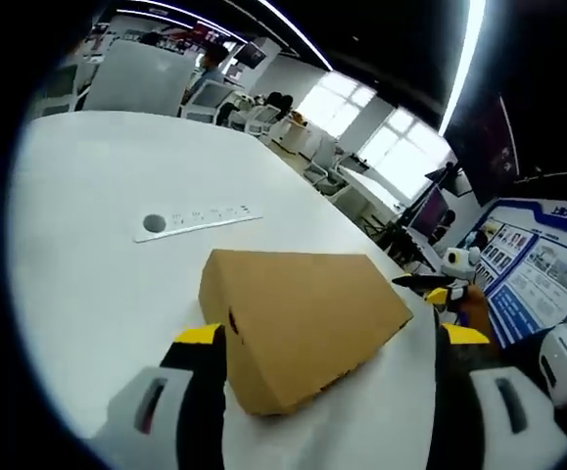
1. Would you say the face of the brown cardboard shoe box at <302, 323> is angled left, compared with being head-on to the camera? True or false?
False
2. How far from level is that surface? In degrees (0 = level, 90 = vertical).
0°
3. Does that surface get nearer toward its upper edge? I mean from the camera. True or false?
False
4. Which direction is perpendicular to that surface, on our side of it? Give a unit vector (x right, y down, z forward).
[0.49, -0.70, -0.52]
